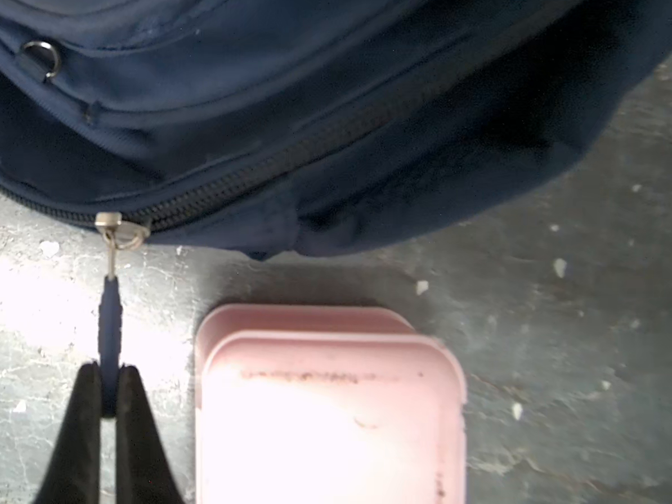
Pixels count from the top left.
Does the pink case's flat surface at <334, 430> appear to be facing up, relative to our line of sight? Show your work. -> Normal (right, down, forward): x=0.40, y=0.23, z=-0.89
Result: no
